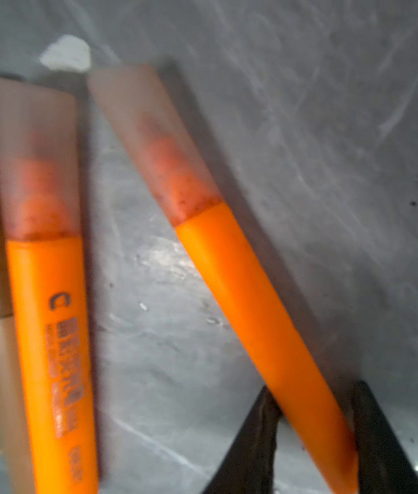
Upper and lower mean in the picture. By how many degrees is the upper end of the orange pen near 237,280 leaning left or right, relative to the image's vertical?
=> 30 deg left
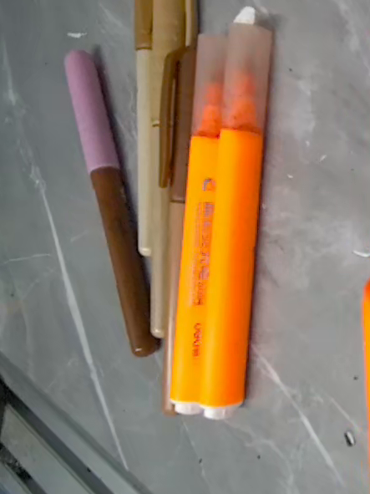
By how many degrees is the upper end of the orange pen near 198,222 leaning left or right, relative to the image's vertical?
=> 4 deg right
